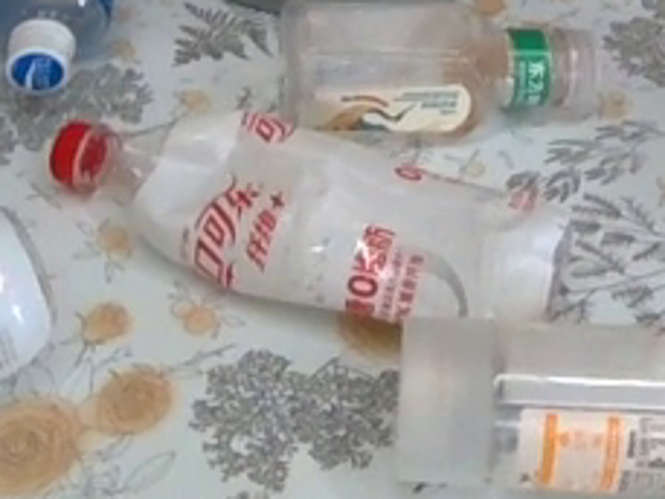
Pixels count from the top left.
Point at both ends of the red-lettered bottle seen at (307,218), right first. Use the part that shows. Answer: (558,284) and (52,150)
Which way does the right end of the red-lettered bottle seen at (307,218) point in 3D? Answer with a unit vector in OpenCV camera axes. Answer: (0.92, 0.25, -0.28)
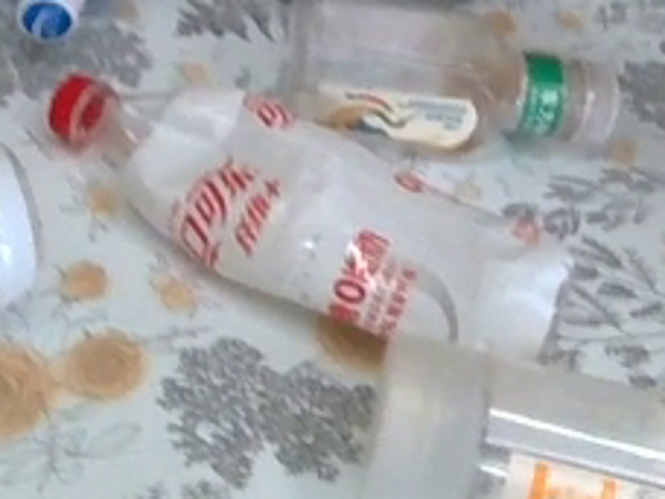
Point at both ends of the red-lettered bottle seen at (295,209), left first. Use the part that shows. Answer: (53,99) and (550,324)
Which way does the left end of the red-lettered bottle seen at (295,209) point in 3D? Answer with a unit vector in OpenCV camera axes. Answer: (-0.89, -0.39, 0.26)
